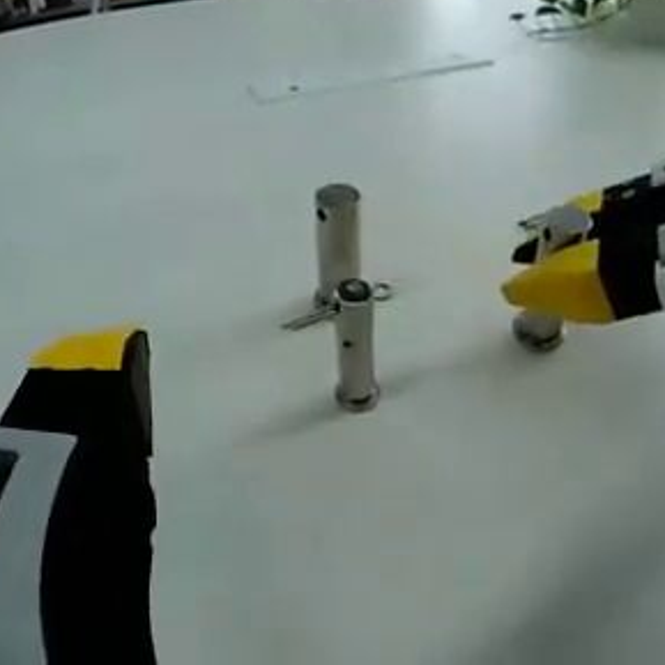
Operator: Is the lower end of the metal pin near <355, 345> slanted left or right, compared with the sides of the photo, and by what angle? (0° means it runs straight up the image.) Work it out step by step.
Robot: Ends: lower <357, 410>; upper <353, 279>
Result: 2° right.
